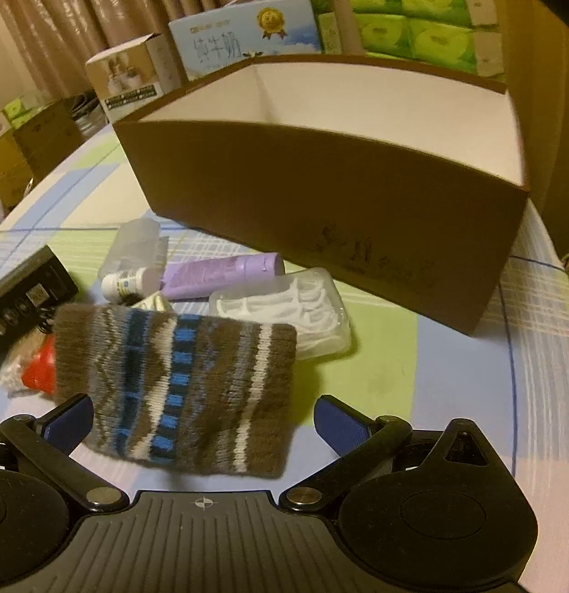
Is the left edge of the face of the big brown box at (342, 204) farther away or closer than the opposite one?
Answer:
farther away
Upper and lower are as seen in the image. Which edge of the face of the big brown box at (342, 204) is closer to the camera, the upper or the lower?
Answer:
upper
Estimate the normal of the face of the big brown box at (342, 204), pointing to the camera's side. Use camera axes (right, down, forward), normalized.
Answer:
x=-0.55, y=0.68, z=-0.49
